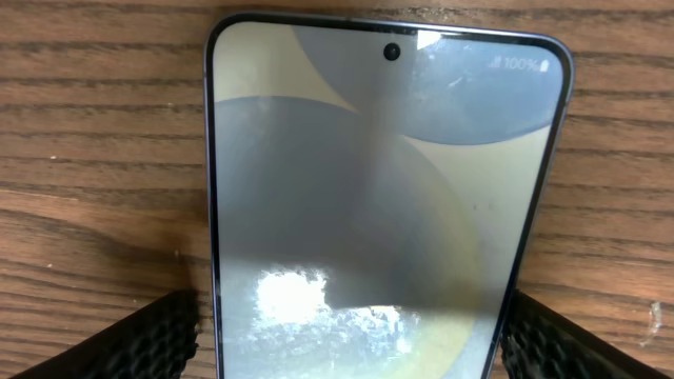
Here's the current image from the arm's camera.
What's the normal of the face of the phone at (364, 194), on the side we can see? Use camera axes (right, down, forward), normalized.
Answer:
(-0.01, 0.32, -0.95)
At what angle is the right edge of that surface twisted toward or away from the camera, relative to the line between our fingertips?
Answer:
0°
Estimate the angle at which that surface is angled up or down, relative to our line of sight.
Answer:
20° down
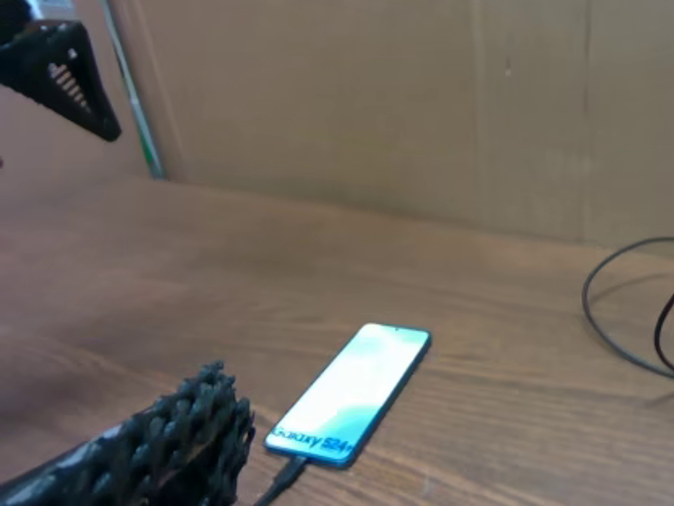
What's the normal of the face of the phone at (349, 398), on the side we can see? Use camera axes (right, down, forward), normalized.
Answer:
(-0.18, -0.88, -0.44)
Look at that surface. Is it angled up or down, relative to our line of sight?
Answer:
Up
